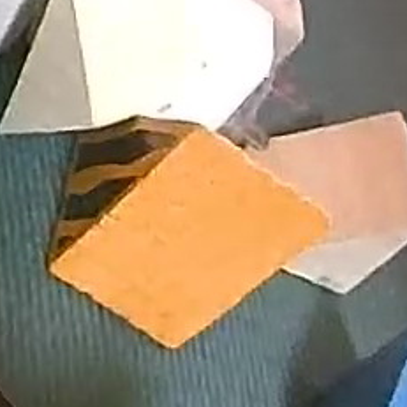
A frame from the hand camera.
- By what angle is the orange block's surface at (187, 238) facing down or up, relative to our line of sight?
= 45° down
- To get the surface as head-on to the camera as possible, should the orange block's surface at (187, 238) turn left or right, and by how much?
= Turn it 7° right
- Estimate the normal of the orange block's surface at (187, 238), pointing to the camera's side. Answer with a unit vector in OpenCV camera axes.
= x=-0.07, y=0.68, z=-0.73
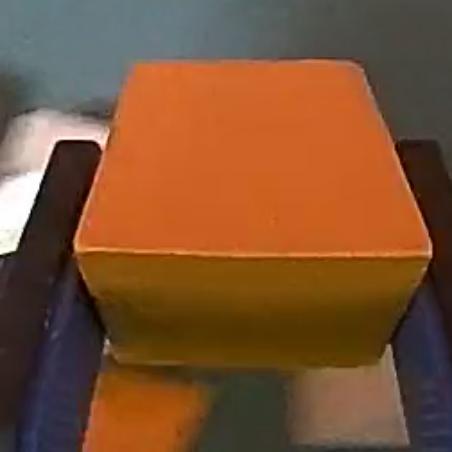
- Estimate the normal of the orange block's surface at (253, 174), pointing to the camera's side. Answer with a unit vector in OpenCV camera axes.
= x=-0.03, y=-0.83, z=-0.56
